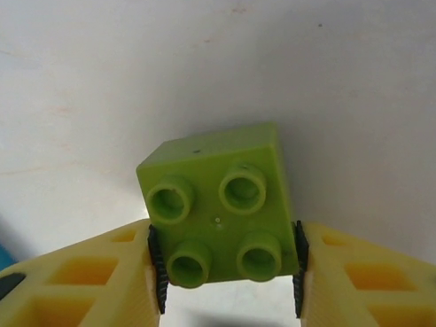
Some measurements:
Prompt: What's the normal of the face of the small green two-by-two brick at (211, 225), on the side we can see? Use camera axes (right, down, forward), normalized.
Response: [-0.19, 0.27, -0.94]

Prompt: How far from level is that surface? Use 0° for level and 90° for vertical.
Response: 3 degrees

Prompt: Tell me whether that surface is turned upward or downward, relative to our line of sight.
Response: Down

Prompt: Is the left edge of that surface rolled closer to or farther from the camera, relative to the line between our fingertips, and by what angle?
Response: 9 degrees farther

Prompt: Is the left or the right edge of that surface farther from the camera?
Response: Left

